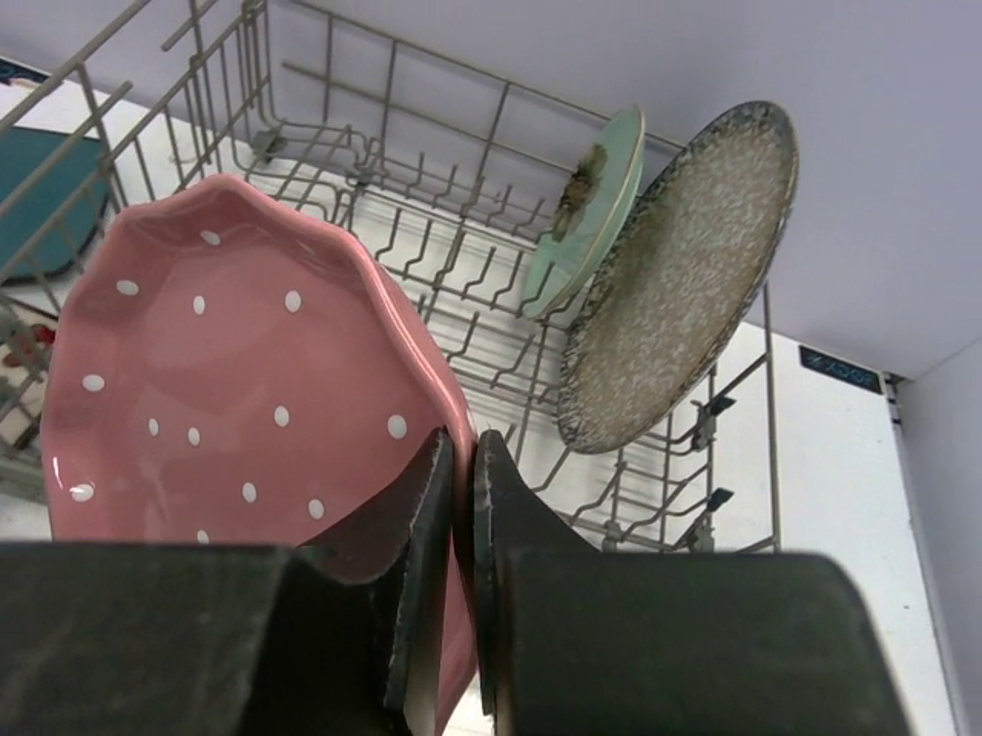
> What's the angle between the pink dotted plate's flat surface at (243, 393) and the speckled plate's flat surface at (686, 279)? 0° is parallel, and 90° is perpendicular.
54°.
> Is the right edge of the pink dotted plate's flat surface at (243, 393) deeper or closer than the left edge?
Closer.
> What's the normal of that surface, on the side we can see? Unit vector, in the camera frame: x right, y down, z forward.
(-0.45, -0.01, -0.89)
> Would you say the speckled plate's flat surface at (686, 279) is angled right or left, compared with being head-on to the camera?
Left.
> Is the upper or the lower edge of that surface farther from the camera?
The upper edge.
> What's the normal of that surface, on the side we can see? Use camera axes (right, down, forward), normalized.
(-0.89, -0.41, -0.20)
